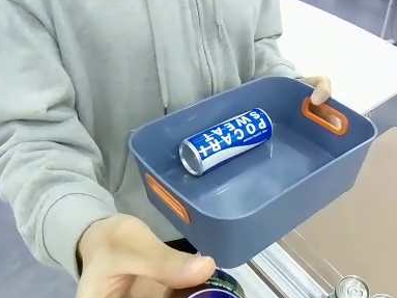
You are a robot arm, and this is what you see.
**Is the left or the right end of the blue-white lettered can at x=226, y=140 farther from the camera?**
the right end

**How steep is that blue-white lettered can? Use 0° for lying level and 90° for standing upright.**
1 deg

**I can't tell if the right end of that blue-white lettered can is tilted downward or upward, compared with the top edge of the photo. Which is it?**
upward

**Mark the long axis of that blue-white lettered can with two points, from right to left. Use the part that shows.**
x=270, y=118 and x=181, y=163

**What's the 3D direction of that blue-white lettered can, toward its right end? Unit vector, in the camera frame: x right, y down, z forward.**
x=0.81, y=-0.42, z=0.40

